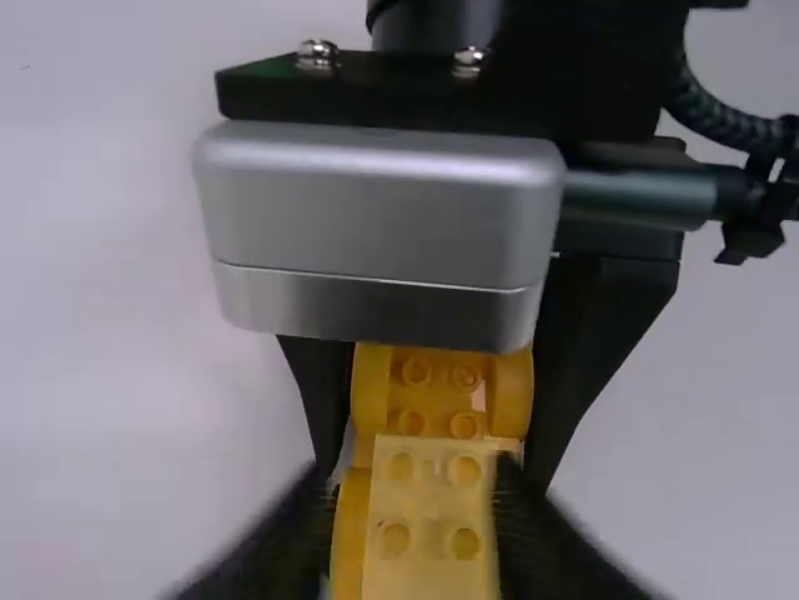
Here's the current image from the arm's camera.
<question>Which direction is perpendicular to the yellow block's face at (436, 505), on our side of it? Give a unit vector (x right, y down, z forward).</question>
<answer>[-0.07, -0.43, -0.90]</answer>
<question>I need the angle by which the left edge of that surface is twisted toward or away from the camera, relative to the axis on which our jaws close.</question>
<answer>Away from the camera by 3 degrees</answer>
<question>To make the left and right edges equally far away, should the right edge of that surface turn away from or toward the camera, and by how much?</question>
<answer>0 degrees</answer>
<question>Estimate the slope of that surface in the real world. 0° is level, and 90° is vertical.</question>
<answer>4 degrees</answer>
